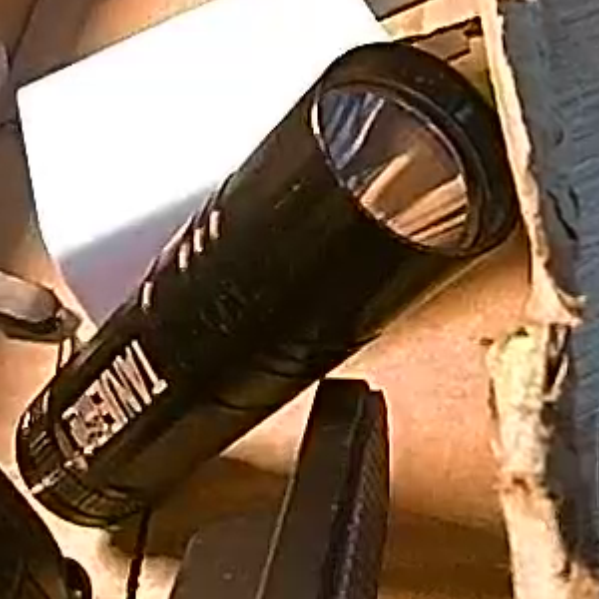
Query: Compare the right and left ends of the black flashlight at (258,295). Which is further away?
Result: The left end
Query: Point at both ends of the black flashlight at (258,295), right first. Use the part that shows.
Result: (478,90) and (40,499)
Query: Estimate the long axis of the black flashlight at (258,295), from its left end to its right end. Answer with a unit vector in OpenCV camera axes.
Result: x=0.52, y=-0.46, z=-0.72
